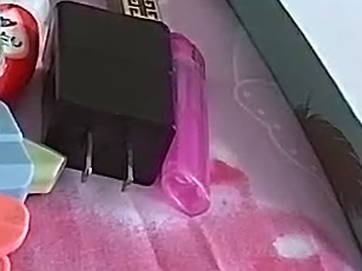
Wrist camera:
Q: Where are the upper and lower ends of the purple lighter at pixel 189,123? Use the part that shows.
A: 189,31 and 185,216
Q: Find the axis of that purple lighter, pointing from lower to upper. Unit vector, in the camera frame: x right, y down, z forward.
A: [0.04, -0.64, 0.77]
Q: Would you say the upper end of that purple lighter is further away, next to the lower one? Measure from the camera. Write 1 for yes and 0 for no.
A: 1
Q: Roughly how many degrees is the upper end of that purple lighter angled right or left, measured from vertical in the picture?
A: 1° right
